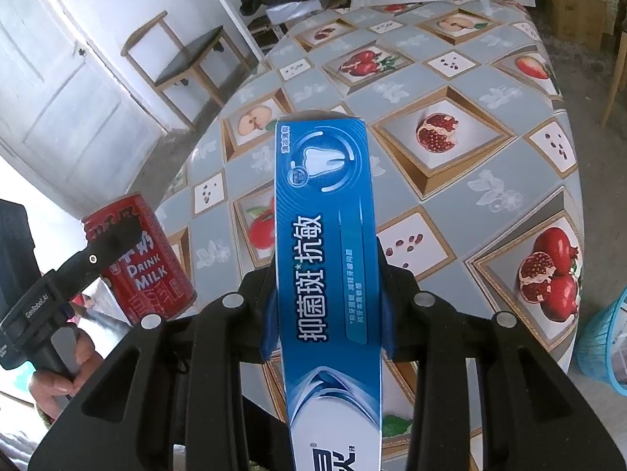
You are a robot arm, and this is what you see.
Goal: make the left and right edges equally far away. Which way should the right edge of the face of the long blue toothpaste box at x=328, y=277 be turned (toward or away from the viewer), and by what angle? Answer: turn it away from the viewer by 3°
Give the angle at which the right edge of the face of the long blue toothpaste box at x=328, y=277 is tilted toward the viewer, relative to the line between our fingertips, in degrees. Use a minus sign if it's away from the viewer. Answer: 4
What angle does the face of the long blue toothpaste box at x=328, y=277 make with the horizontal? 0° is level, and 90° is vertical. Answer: 28°
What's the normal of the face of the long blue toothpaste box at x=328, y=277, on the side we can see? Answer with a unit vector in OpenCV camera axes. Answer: [-0.11, -0.07, -0.99]
